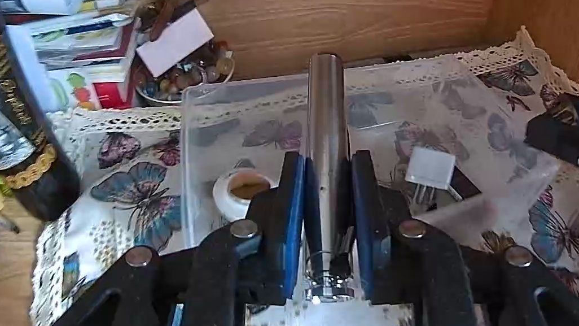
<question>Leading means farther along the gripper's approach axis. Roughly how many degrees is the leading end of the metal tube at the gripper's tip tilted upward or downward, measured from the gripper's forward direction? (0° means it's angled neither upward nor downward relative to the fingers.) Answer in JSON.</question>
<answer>{"direction": "up", "degrees": 26}</answer>
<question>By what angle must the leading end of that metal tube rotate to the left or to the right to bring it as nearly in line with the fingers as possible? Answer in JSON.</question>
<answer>{"turn": "none", "degrees": 0}</answer>
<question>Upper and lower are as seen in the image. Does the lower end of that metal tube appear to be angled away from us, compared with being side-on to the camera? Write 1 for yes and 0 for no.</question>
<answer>0</answer>
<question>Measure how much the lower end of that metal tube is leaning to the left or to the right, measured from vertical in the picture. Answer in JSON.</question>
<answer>{"direction": "right", "degrees": 1}</answer>
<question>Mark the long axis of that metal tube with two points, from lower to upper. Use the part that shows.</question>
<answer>(329, 300) and (326, 53)</answer>
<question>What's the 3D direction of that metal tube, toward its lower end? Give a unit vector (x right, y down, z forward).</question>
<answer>x=-0.07, y=0.82, z=-0.56</answer>
